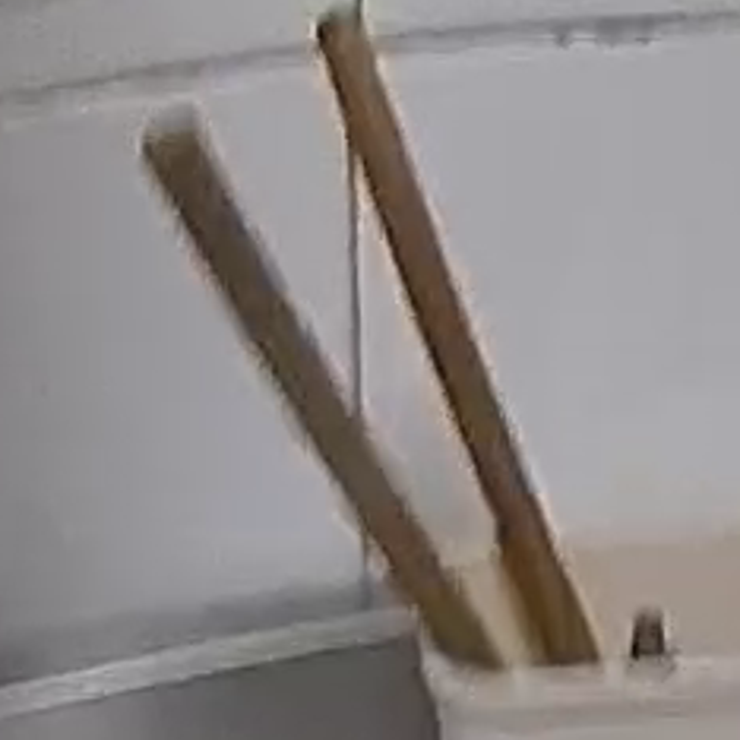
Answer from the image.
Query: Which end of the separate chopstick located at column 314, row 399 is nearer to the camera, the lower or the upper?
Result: upper
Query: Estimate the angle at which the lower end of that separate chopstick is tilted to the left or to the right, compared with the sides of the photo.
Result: right by 31 deg
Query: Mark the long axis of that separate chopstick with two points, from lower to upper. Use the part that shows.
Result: column 484, row 677 and column 155, row 121
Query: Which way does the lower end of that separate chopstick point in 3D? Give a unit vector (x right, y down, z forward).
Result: x=0.44, y=0.75, z=0.49
